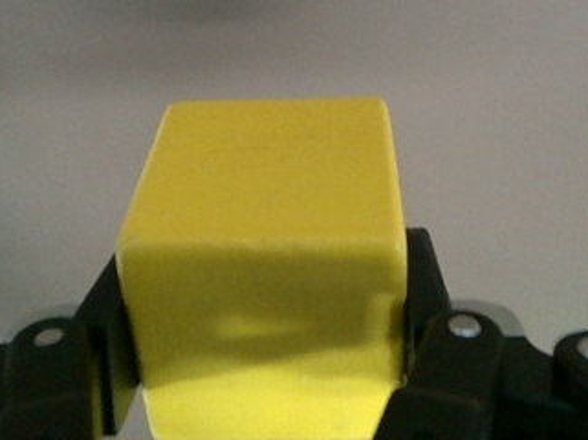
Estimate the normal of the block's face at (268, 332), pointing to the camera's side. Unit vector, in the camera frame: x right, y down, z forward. (-0.07, 0.61, -0.79)
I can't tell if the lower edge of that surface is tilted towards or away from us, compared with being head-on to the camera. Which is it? away from us
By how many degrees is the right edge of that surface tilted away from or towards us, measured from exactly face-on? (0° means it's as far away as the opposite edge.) towards us by 8°
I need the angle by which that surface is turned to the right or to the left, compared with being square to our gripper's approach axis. to the left by 3°
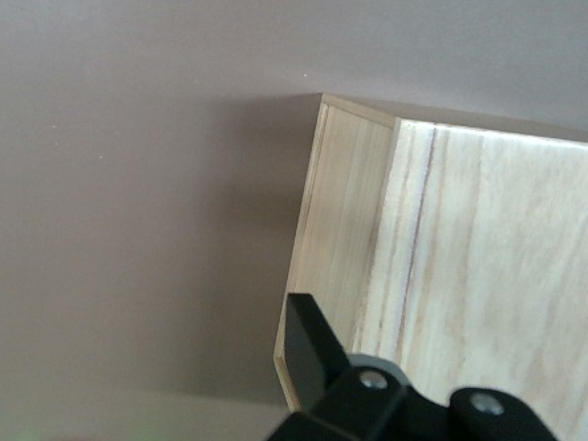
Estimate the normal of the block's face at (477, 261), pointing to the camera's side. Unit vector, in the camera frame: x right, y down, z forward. (0.23, 0.33, -0.92)
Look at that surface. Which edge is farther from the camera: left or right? the right edge
